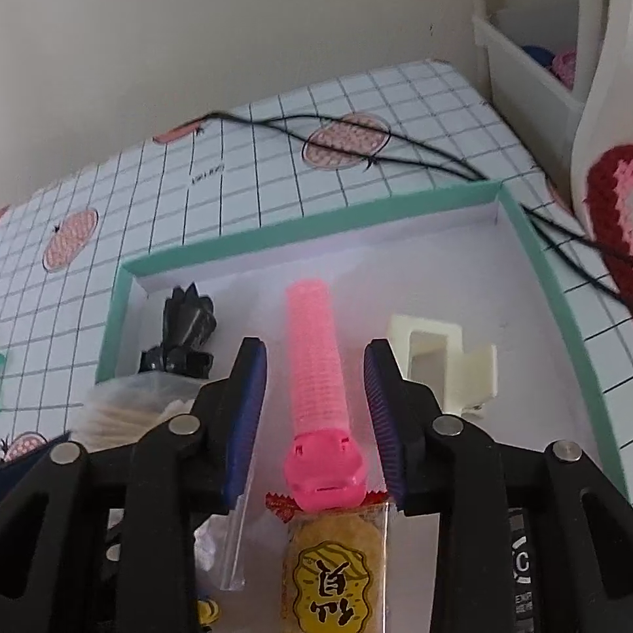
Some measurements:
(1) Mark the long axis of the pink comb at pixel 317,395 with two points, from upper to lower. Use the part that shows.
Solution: 306,279 and 328,510
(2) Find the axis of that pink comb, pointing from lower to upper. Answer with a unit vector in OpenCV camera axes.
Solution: x=-0.08, y=-0.74, z=0.67
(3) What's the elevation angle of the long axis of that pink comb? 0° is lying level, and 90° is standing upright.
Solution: 12 degrees
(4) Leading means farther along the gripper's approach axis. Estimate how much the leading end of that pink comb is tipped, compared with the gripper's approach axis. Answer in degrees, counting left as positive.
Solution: 4
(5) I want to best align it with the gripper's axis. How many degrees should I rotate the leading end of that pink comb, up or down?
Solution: turn it down by 22 degrees
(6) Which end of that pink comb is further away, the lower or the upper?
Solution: upper
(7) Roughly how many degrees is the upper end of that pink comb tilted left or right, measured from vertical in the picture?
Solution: left by 6 degrees
